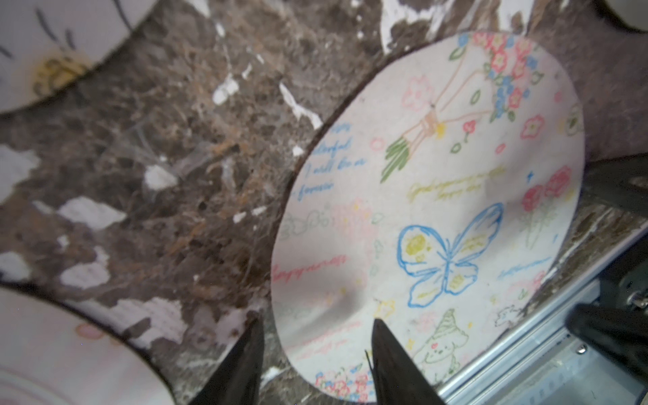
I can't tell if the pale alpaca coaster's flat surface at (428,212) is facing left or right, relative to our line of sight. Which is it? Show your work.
Normal (right, down, forward): x=0.29, y=0.35, z=-0.89
Result: right
